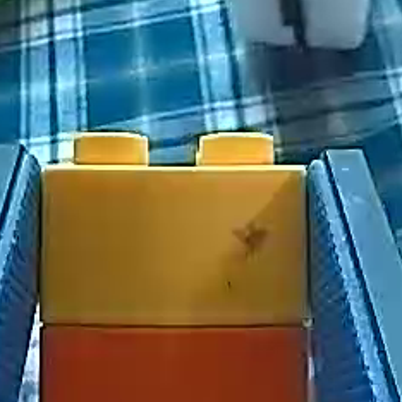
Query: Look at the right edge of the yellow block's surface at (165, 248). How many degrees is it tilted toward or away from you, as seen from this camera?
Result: away by 2°
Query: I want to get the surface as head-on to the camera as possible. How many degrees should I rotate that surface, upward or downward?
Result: turn it up by 10°
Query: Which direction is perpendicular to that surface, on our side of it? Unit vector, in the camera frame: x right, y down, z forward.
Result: x=0.07, y=0.13, z=-0.99
